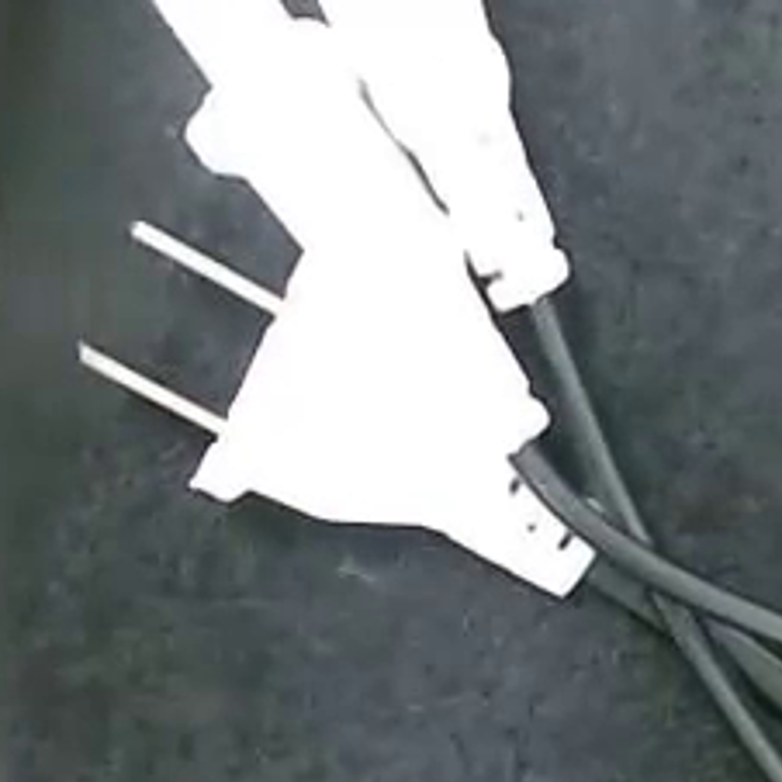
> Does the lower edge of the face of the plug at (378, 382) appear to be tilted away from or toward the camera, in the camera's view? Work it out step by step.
Normal (right, down, forward): (-0.27, 0.28, -0.92)
Result: away from the camera
